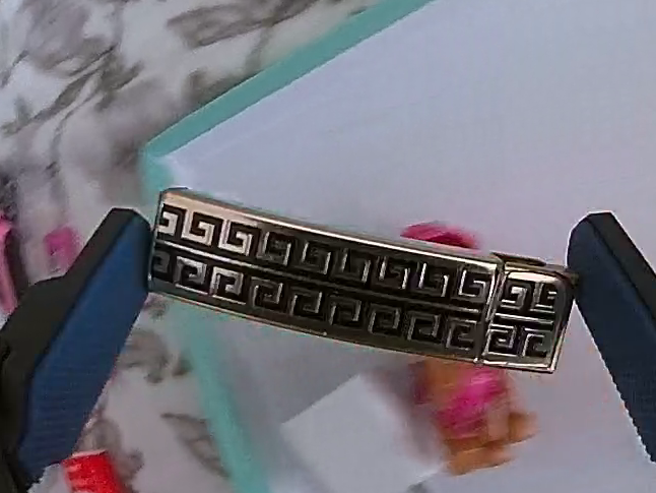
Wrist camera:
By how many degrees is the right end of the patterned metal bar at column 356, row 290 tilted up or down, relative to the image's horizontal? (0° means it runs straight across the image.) Down by 13 degrees.
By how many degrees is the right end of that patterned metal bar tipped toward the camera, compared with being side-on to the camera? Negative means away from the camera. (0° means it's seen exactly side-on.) 2
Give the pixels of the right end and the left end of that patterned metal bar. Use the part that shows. column 567, row 327 and column 149, row 234
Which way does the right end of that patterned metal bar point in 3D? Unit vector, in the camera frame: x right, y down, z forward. (0.97, 0.23, -0.09)
